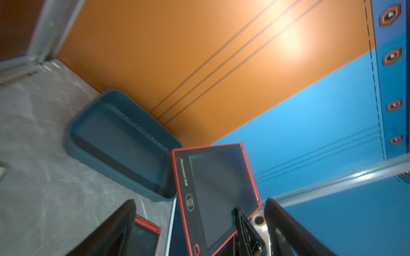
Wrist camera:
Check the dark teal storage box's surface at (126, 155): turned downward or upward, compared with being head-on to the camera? up
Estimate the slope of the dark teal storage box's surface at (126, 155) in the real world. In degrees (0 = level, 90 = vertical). 1 deg
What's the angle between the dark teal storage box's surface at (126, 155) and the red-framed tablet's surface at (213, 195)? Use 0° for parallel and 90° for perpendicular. 17 deg
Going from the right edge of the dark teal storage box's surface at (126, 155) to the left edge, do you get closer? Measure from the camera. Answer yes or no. yes
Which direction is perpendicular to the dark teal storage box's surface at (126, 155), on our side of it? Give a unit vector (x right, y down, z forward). [0.79, -0.47, -0.40]
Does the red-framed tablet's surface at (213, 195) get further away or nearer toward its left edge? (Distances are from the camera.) nearer
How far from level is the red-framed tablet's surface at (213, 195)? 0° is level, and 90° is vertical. 17 deg
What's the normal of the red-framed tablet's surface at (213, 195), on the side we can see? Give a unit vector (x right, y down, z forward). [0.66, -0.37, -0.65]
